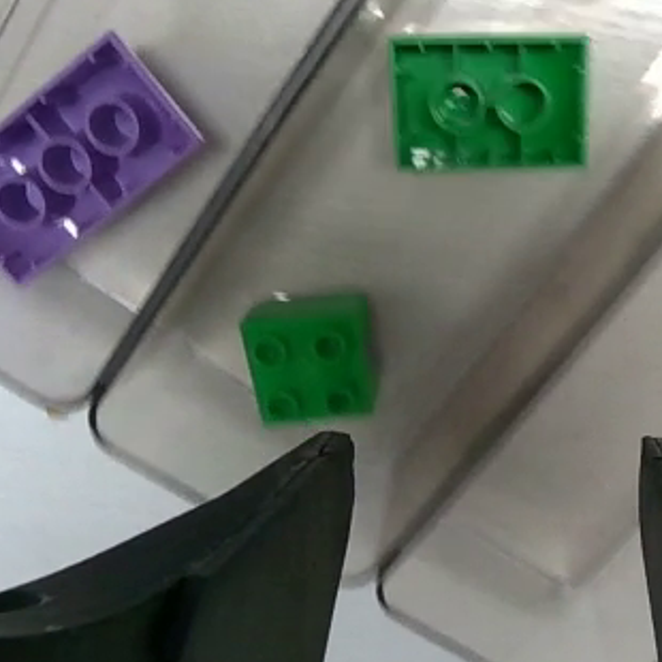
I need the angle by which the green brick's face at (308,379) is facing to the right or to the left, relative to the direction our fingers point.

10° right

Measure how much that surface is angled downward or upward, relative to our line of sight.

21° down

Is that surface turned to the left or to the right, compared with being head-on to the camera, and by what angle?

6° left

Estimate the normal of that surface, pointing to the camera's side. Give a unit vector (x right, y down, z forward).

x=-0.07, y=0.31, z=-0.95

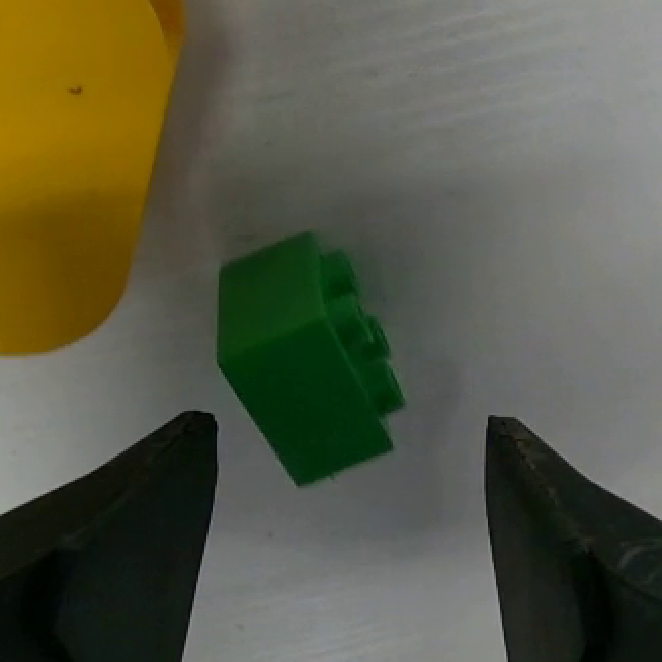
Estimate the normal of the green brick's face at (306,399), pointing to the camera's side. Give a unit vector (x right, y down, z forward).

x=0.09, y=0.51, z=-0.85

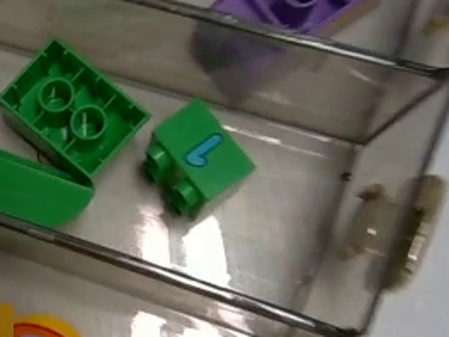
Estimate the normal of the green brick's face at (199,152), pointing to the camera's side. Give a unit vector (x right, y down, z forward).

x=0.17, y=-0.29, z=-0.94

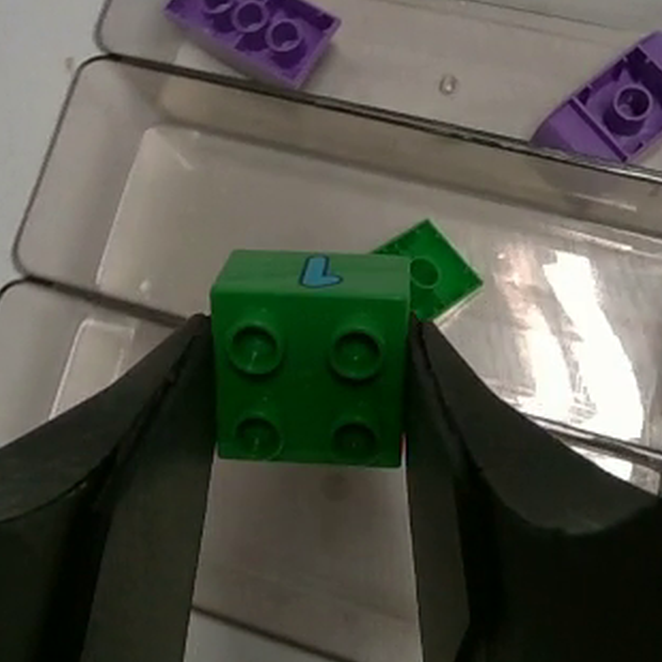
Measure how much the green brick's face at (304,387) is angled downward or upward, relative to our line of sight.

28° down

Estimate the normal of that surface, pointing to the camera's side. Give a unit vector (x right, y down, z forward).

x=-0.05, y=0.41, z=-0.91

